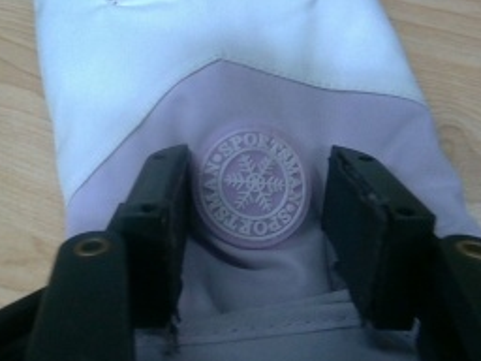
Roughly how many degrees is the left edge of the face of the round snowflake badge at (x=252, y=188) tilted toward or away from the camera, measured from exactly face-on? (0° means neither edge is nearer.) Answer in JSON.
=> {"direction": "toward", "degrees": 4}
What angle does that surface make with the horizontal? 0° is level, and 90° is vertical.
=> 20°.
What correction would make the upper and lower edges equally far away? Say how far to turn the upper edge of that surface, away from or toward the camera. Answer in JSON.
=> {"turn": "toward", "degrees": 2}
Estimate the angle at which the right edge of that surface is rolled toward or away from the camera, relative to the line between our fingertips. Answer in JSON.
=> {"direction": "toward", "degrees": 2}
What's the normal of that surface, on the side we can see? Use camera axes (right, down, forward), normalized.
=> [0.03, -0.06, -1.00]
